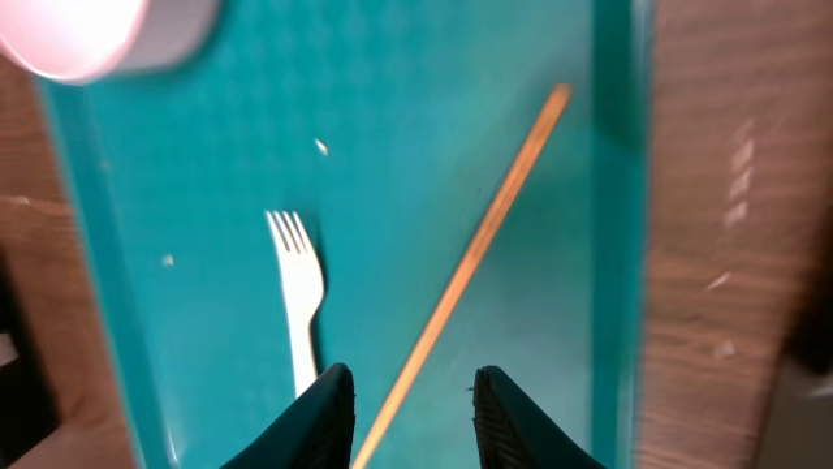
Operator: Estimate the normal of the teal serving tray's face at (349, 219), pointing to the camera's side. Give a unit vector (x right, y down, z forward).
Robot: [-0.35, 0.24, -0.91]
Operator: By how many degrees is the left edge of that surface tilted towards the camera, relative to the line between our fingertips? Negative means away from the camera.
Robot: -20
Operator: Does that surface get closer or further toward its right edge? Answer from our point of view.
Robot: Closer.
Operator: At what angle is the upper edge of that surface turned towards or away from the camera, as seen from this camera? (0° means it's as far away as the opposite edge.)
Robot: Towards by 14 deg.
